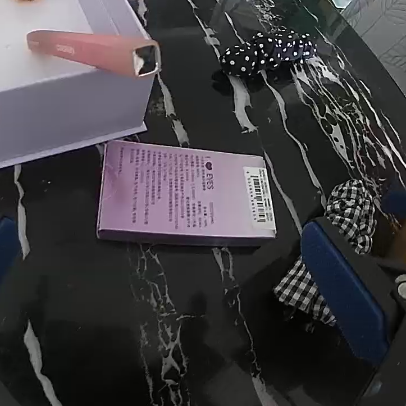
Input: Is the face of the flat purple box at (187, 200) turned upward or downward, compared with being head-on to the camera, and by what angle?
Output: 24 deg up
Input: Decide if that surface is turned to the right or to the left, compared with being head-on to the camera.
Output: right
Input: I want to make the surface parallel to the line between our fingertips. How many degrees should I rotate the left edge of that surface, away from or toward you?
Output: turn it 9 deg away from me
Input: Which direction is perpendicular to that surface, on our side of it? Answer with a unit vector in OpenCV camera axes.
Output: x=0.28, y=-0.39, z=-0.88
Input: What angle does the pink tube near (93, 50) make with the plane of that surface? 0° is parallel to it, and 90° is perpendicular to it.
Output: 33 deg
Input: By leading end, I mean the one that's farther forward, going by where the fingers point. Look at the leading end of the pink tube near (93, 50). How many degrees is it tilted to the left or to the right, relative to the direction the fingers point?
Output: 38 deg left
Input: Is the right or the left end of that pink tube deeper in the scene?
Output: left
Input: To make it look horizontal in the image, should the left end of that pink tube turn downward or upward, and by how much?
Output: turn it 11 deg down
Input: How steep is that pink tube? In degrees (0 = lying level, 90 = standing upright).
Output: 33 deg
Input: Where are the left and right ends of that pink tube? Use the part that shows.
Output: (26, 38) and (161, 63)
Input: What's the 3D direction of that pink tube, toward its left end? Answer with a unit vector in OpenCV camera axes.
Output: x=-0.71, y=-0.41, z=0.57
